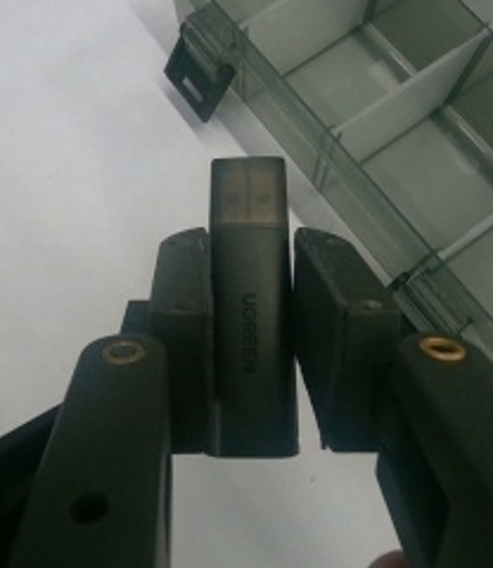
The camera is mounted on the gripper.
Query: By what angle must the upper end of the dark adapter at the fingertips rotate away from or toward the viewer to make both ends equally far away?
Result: turn it 9 degrees toward the viewer
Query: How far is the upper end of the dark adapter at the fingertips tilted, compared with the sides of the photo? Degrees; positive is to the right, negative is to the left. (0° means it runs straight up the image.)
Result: 0
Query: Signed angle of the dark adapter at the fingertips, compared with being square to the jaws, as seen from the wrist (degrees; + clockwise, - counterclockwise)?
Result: 1
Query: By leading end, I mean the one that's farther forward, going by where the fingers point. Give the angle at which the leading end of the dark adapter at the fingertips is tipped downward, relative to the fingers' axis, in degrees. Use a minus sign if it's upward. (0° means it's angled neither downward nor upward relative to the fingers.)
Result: -62
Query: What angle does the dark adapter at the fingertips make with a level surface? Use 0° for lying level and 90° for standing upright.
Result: 3 degrees
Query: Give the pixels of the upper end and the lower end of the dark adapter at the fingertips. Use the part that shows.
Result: (253, 158) and (251, 456)
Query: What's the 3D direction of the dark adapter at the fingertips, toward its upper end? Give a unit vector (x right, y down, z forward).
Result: [0.01, -0.98, 0.18]
